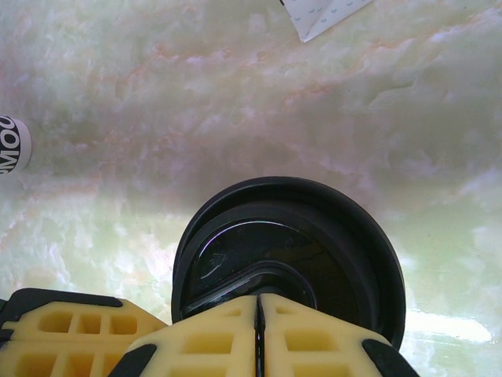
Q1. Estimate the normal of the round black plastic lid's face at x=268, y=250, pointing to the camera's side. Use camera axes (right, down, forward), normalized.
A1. (-0.30, 0.04, -0.95)

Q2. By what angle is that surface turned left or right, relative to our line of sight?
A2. 15 degrees left.

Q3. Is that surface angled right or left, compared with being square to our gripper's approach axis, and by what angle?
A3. 18 degrees left.

